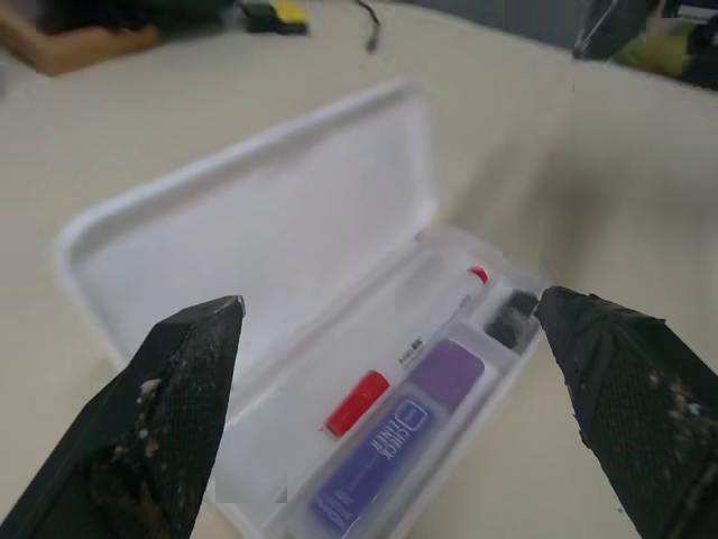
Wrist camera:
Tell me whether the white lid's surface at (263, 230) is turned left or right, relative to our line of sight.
Right.
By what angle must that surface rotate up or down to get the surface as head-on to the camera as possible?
Turn it up by 12°.
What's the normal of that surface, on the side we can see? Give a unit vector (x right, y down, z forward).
[0.73, 0.23, -0.64]
